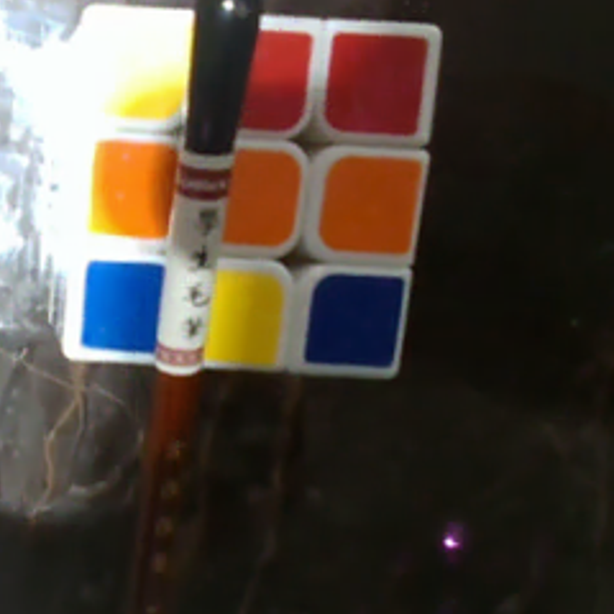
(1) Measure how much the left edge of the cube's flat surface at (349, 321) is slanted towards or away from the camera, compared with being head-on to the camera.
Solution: Towards by 15°
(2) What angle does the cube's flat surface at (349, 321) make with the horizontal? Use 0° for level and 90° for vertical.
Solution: 2°
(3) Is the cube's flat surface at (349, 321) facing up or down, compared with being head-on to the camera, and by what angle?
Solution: Down by 9°
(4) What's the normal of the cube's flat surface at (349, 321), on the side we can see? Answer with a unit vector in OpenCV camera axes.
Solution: x=0.23, y=0.14, z=-0.96
